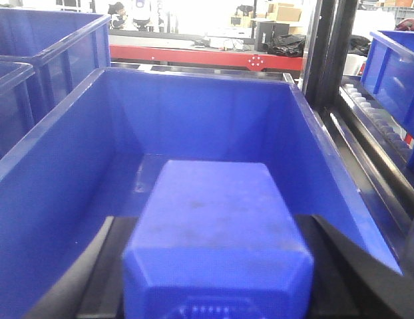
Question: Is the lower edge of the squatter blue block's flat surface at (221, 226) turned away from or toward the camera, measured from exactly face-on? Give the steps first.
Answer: Normal (right, down, forward): (0.04, -0.91, -0.41)
Result: Toward

